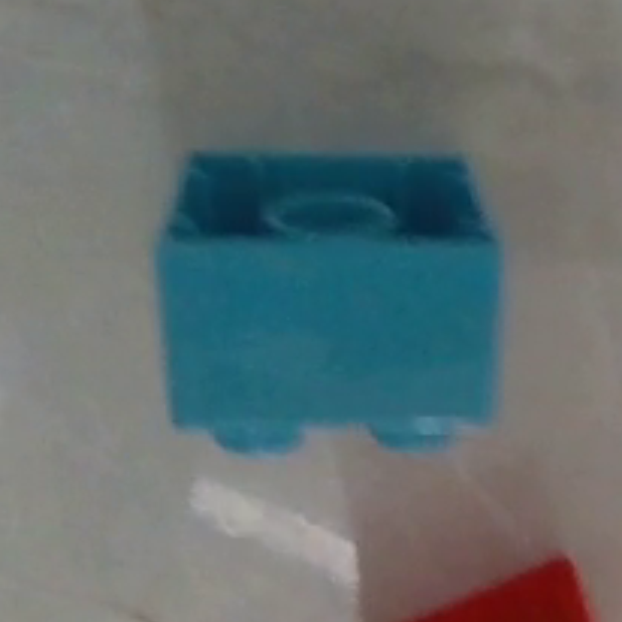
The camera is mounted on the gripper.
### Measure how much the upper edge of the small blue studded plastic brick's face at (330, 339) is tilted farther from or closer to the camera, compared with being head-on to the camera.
closer by 21°

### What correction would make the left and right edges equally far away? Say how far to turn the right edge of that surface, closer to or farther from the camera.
0°

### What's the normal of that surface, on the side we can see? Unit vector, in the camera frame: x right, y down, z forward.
x=-0.02, y=0.33, z=-0.94

